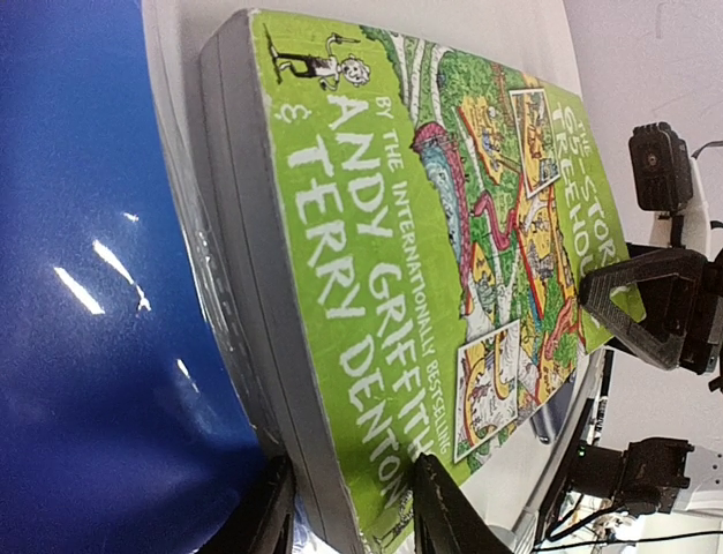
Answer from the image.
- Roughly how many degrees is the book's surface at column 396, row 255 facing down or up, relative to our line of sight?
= 0 degrees
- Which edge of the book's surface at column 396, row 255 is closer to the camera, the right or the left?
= left
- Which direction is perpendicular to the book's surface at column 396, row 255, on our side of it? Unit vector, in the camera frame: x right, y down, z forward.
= (0.68, 0.04, -0.73)
